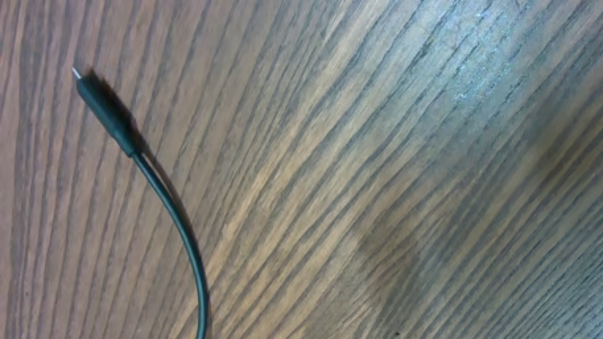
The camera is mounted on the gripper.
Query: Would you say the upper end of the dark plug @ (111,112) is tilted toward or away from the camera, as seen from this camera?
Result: Away.
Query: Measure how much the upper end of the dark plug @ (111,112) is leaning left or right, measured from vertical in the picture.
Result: 35° left.
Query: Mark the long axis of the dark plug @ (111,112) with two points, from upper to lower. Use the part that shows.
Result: (78,66) and (140,153)
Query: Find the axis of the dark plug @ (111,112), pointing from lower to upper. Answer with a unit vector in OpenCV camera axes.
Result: [-0.53, -0.84, 0.14]
